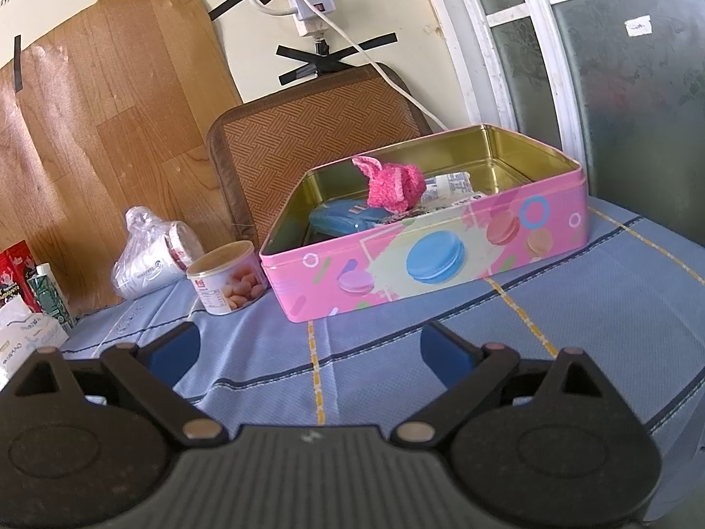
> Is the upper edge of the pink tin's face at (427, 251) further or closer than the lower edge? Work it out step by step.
Normal (right, down, forward): [-0.05, 0.45, -0.89]
Result: Closer
